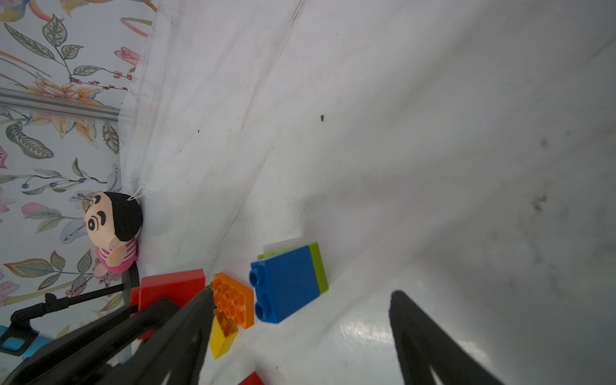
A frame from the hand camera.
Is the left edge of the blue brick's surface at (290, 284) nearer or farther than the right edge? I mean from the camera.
Nearer.
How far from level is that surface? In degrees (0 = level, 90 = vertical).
88°.
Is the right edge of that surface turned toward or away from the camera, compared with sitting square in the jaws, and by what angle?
Away by 42°.
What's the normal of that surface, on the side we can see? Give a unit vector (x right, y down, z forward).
(0.69, -0.33, -0.64)
